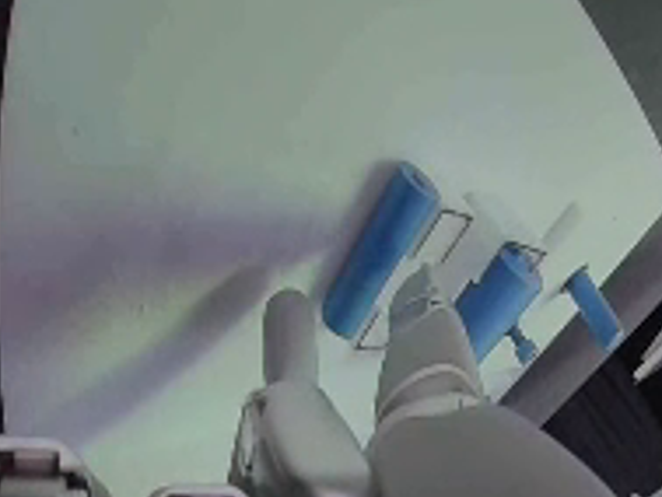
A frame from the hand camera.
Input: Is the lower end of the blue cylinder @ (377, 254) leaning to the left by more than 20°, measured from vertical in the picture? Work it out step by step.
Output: Ends: lower (332, 331); upper (424, 176)
Result: Yes
